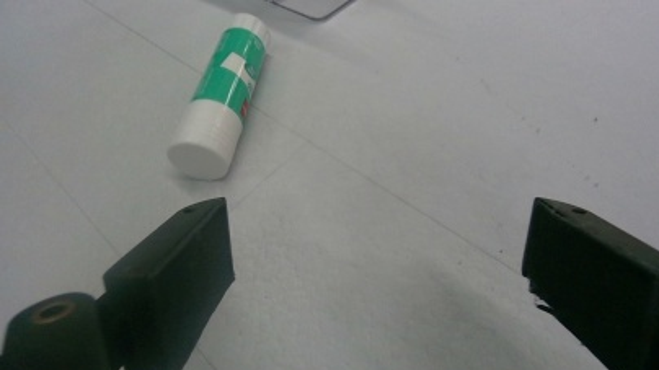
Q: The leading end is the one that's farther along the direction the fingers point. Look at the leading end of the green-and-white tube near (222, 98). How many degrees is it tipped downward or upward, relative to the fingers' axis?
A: 40 degrees upward
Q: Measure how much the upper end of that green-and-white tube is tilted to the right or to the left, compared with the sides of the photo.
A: 19 degrees to the right
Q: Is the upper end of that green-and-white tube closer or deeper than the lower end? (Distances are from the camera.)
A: deeper
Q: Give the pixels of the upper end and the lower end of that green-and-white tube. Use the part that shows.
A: (252, 15) and (195, 177)
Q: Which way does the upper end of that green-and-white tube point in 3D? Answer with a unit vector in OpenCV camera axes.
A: (0.09, -0.83, 0.55)
